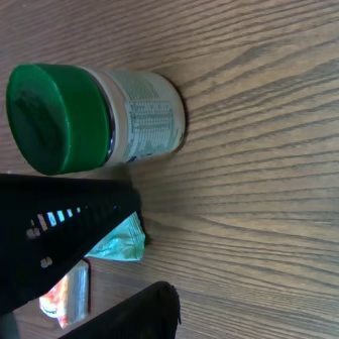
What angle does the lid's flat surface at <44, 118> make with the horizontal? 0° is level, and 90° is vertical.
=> 6°.
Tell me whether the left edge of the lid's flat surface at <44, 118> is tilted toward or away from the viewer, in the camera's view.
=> Away.
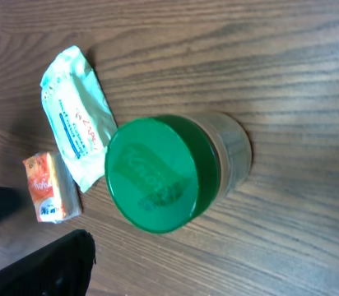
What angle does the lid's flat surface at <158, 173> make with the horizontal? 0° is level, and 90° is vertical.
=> 1°.
